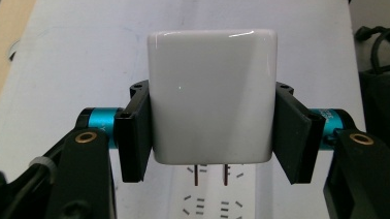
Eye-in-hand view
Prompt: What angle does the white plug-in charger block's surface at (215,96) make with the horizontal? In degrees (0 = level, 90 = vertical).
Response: 32 deg

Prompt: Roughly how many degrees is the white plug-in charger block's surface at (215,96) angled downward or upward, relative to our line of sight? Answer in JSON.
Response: {"direction": "down", "degrees": 13}

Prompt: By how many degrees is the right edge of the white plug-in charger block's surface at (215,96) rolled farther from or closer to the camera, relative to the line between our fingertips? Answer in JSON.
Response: {"direction": "closer", "degrees": 1}

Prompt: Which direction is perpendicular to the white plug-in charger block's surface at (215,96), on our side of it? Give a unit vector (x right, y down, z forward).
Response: (0.00, 0.27, -0.96)

